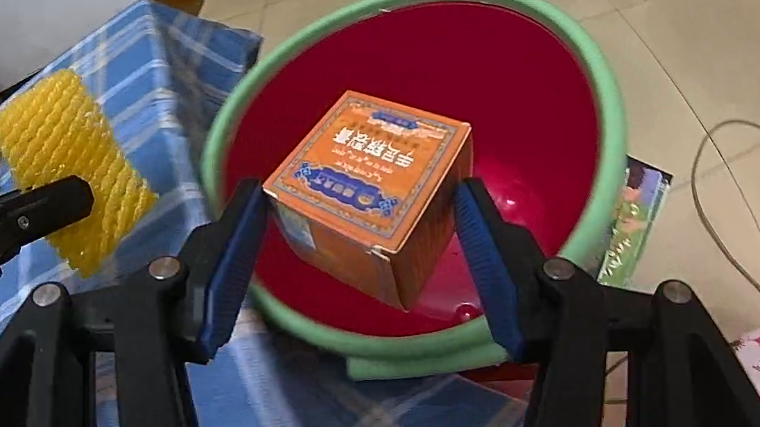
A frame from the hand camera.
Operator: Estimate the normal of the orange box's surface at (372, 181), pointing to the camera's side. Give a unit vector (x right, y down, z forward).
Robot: (-0.09, -0.49, -0.87)
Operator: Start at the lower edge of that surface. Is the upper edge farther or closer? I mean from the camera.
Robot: Farther.
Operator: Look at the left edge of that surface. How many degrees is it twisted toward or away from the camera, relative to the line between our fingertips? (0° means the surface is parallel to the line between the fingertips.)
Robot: 7 degrees away.
